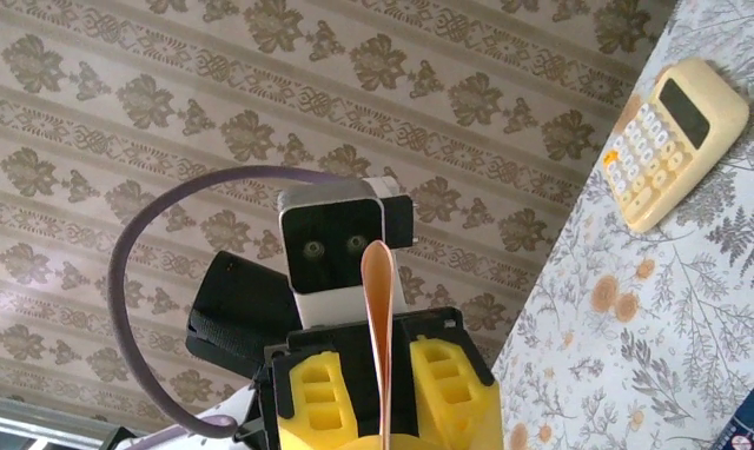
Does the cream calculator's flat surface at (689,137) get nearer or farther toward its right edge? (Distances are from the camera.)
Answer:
Nearer
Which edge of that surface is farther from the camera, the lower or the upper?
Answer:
Upper
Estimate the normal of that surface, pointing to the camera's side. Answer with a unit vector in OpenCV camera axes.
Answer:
(-0.94, -0.31, -0.15)
